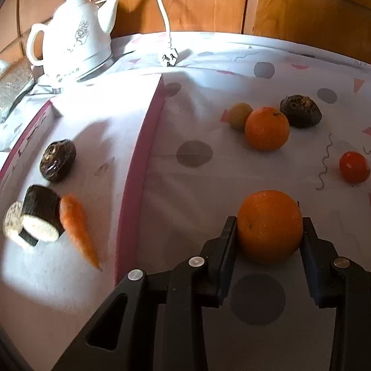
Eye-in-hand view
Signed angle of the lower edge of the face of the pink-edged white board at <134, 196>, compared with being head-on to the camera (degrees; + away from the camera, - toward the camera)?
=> -4
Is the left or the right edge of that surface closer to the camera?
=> Left
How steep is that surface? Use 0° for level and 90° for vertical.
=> 88°
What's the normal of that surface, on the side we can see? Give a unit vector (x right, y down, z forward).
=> (1.00, -0.04, -0.08)
